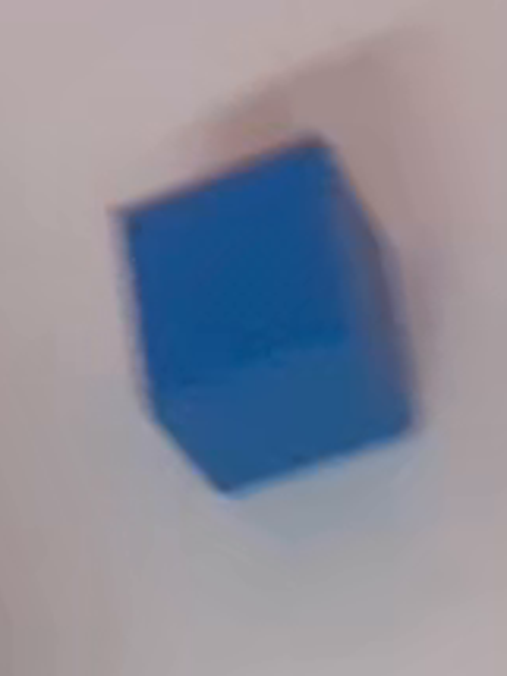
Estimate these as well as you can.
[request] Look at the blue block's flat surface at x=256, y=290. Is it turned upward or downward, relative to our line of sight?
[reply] up
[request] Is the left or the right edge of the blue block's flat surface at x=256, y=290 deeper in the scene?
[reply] left
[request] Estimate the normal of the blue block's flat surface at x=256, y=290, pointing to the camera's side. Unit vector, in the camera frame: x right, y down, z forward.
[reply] [-0.37, -0.39, -0.84]
